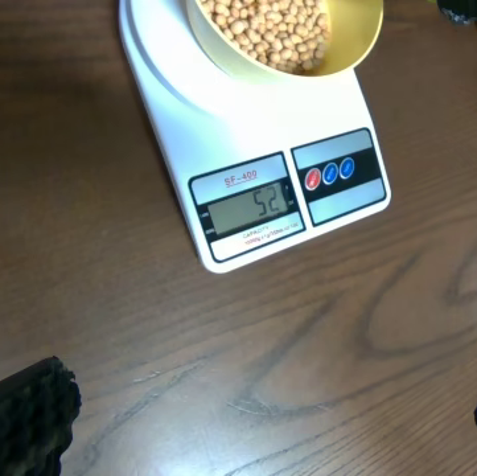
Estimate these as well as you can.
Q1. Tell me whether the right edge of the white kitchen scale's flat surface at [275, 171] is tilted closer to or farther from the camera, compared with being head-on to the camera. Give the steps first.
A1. Normal (right, down, forward): x=0.32, y=-0.01, z=-0.95
Result: farther

